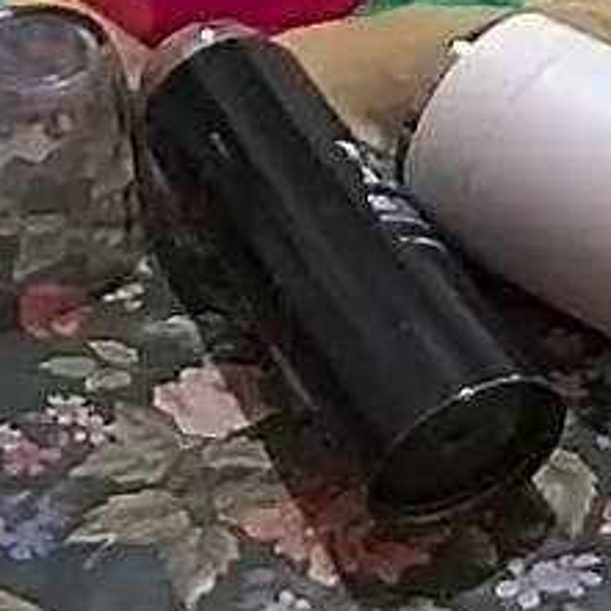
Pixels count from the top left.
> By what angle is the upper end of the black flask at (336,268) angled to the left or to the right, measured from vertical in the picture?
Left by 34°.
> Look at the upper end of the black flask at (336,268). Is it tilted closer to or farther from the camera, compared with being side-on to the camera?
Farther.
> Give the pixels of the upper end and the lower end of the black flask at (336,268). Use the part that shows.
(182,32) and (492,498)
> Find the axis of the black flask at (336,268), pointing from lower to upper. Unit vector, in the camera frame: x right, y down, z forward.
x=-0.40, y=-0.66, z=0.64
